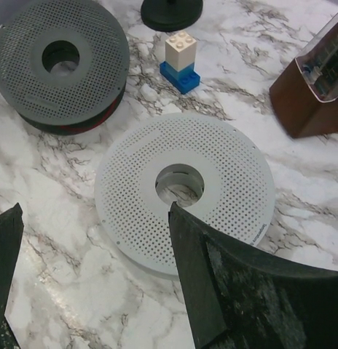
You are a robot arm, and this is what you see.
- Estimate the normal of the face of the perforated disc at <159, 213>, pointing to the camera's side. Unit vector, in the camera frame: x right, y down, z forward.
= (0.01, -0.42, -0.91)
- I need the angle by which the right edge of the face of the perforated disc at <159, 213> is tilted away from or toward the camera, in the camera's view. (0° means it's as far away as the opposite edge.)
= 1° toward.
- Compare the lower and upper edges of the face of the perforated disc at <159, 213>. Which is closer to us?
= Lower.
